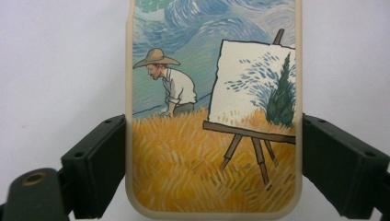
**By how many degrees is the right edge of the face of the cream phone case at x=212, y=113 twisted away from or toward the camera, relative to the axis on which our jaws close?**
0°

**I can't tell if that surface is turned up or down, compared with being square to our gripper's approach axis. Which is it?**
Up

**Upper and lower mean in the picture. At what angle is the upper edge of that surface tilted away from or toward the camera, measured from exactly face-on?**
0°

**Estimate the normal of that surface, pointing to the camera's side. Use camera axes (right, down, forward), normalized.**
x=0.01, y=-0.01, z=-1.00

